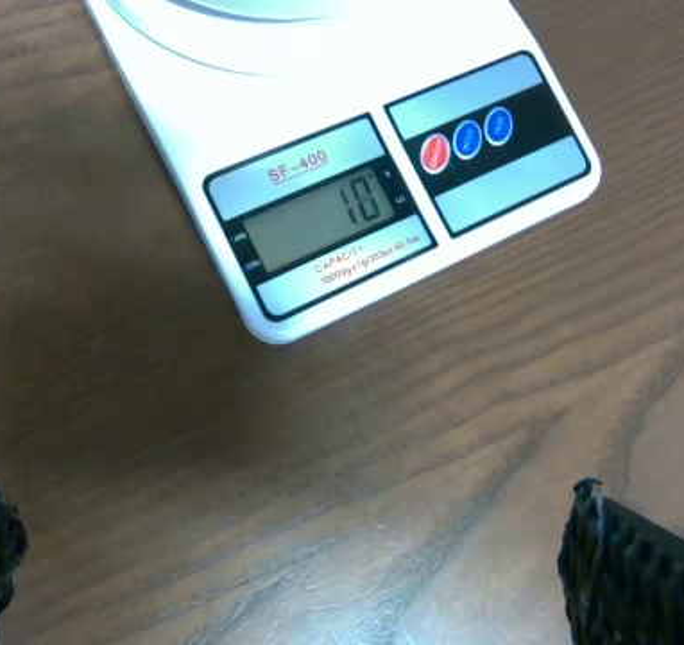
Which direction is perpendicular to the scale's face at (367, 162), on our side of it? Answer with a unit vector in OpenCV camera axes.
[0.22, -0.17, -0.96]

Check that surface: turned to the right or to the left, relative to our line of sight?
Right.

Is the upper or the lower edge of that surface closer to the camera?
Lower.

